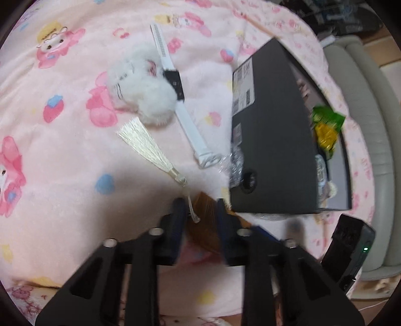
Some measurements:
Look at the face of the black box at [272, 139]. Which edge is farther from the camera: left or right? the left edge
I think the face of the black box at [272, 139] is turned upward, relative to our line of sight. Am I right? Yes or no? yes
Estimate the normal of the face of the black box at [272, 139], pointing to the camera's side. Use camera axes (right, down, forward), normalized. [-0.84, -0.25, -0.49]
